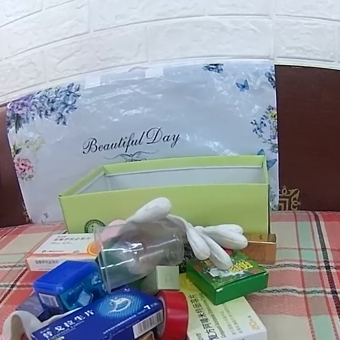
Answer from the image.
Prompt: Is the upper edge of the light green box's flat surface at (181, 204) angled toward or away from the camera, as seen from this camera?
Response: toward

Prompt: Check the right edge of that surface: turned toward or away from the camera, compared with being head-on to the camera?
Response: toward

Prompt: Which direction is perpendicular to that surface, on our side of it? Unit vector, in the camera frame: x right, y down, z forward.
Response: x=-0.22, y=0.26, z=-0.94

